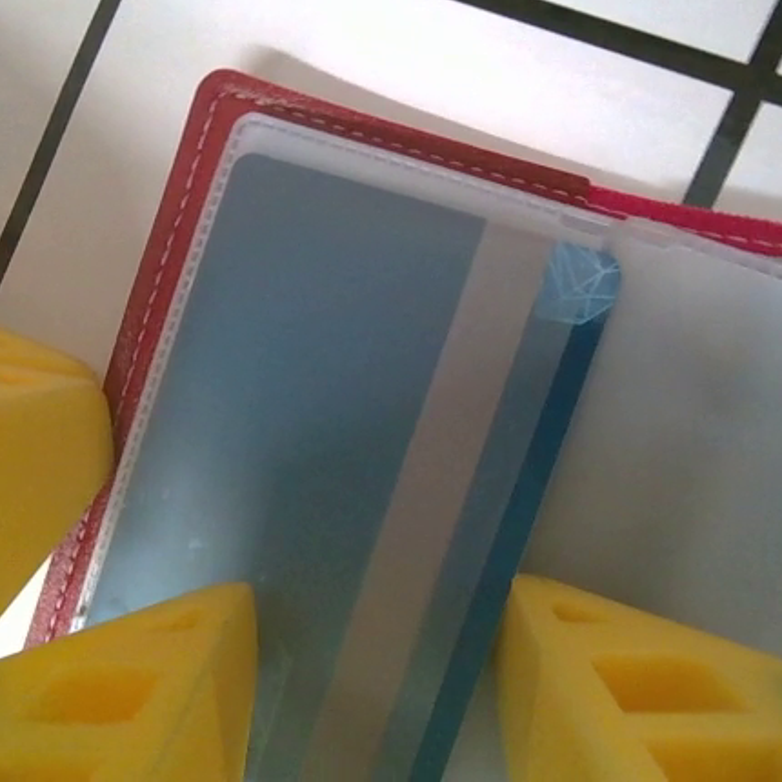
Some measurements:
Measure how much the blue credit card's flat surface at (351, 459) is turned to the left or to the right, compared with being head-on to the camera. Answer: 14 degrees left.
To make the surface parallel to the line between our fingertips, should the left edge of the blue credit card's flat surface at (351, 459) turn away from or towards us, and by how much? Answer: Turn it 12 degrees towards us.
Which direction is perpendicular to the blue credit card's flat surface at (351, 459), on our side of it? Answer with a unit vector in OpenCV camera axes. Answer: x=-0.18, y=0.01, z=-0.98
